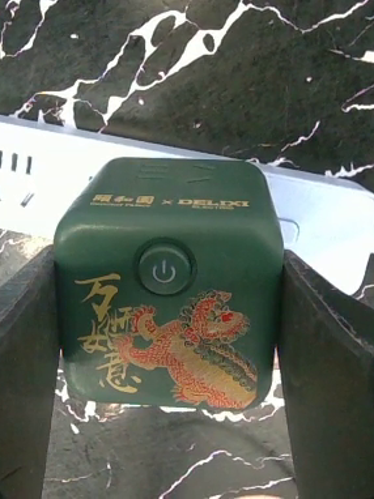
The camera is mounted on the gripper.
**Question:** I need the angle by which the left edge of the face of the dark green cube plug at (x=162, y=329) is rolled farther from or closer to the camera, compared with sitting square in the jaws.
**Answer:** farther from the camera by 3°

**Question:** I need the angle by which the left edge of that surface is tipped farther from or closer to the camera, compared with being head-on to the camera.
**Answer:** farther from the camera by 5°

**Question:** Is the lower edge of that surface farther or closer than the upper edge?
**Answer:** farther

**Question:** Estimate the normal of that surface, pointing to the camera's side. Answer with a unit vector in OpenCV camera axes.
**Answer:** (-0.04, 0.35, -0.94)

